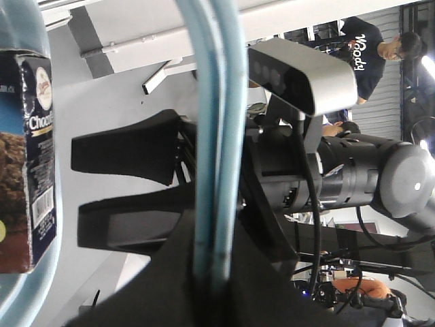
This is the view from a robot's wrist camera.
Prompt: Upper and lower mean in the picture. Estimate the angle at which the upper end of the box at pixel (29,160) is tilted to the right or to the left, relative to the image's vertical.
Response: To the left by 2 deg.

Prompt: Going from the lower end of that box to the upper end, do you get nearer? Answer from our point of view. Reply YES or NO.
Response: YES

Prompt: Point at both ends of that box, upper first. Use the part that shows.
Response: (26,51) and (33,271)

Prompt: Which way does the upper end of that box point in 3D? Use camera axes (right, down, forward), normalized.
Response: x=0.04, y=-0.98, z=-0.17

